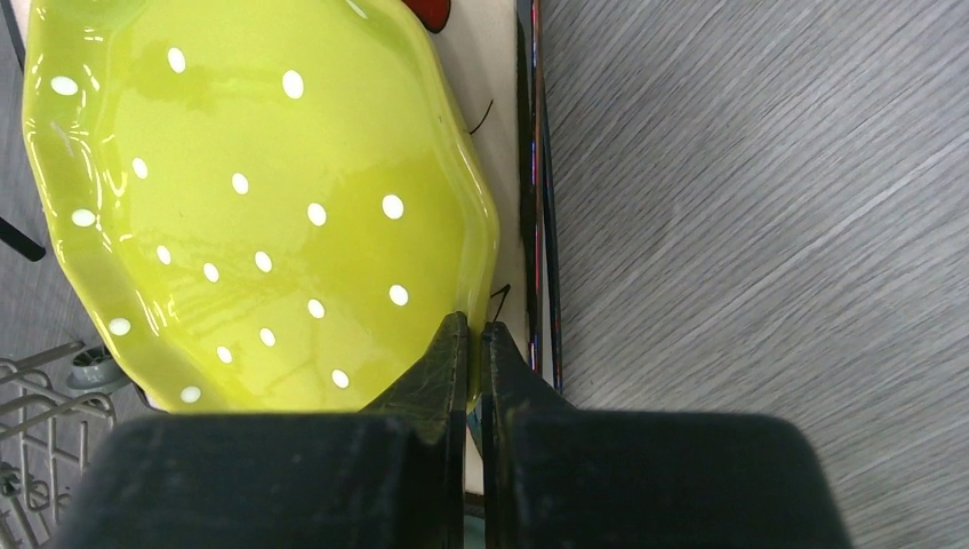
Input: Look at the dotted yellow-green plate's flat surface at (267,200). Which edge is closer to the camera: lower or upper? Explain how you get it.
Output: Normal (right, down, forward): x=-0.39, y=0.32, z=-0.87
Result: Upper
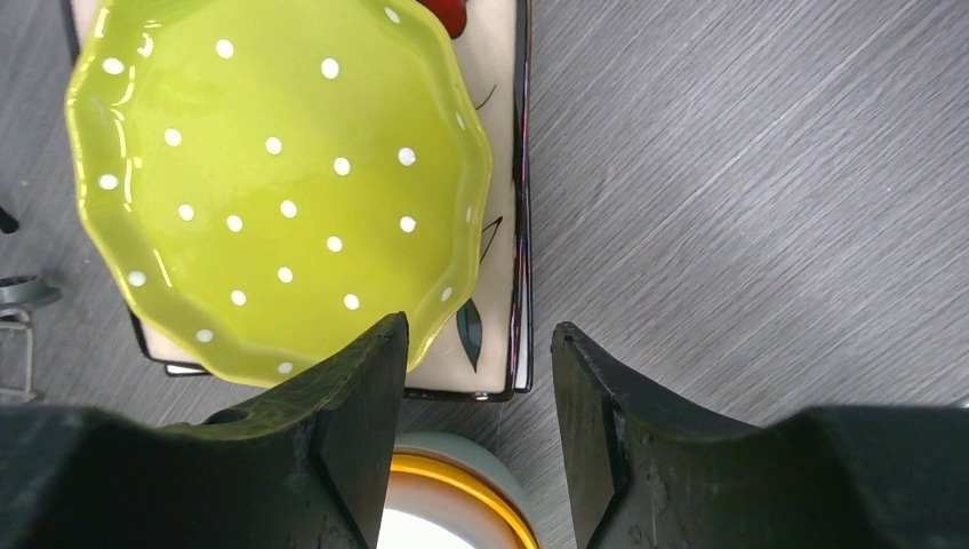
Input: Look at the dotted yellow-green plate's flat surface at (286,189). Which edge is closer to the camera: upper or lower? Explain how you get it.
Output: Normal (right, down, forward): x=-0.19, y=0.27, z=-0.94
Result: Upper
